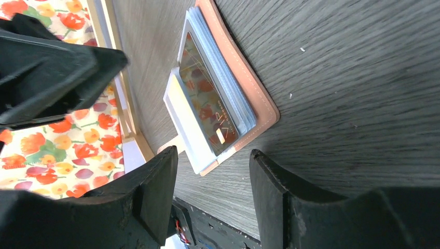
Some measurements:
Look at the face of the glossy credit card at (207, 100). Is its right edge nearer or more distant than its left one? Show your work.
Normal (right, down, forward): x=-0.85, y=0.28, z=-0.45
Result: nearer
